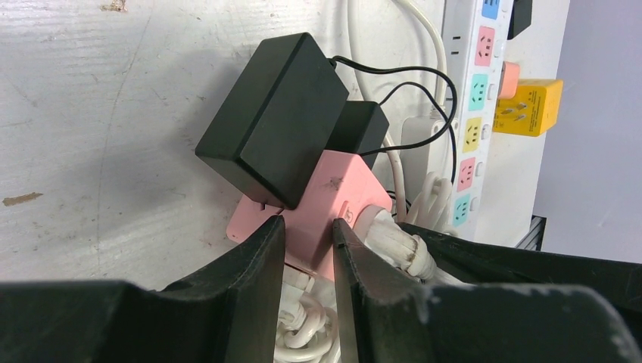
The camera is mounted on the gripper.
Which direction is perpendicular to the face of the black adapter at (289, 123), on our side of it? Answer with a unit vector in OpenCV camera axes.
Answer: [0.75, 0.11, -0.65]
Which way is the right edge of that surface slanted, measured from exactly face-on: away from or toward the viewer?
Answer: away
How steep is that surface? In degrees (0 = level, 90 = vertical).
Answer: 10°
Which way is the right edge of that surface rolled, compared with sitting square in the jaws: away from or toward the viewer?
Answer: away
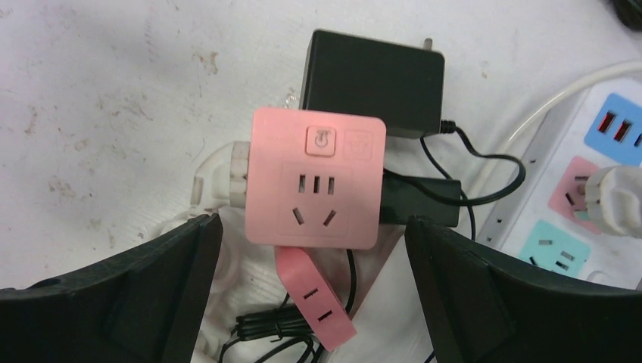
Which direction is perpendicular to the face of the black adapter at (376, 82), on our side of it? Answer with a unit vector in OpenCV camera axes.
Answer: [0.17, -0.04, -0.98]
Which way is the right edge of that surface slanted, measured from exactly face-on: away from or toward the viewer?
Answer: away
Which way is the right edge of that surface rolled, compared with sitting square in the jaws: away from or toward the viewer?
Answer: away
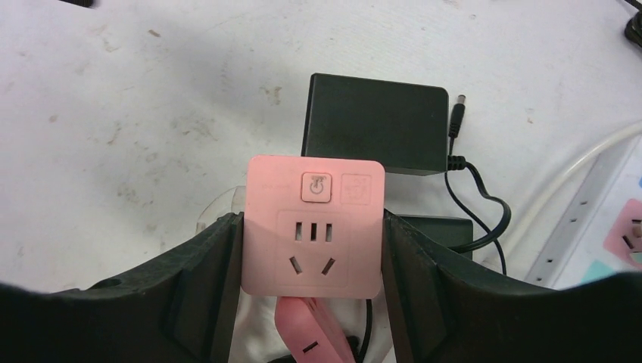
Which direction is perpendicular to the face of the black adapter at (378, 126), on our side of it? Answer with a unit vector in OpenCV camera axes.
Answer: [0.07, -0.13, -0.99]
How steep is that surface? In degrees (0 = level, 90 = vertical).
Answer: 11°
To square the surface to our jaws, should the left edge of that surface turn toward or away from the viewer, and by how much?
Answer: turn it 3° away from the viewer
